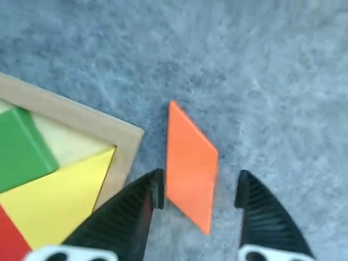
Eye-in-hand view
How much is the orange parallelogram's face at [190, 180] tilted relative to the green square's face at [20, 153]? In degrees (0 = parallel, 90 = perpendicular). 5 degrees
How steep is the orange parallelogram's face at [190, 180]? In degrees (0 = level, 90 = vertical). 4 degrees
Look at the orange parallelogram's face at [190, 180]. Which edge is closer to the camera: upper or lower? The upper edge
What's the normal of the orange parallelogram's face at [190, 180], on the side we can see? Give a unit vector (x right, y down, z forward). (-0.03, 0.35, -0.94)
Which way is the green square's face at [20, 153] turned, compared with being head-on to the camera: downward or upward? Downward
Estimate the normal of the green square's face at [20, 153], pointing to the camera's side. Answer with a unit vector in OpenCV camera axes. (-0.05, 0.27, -0.96)
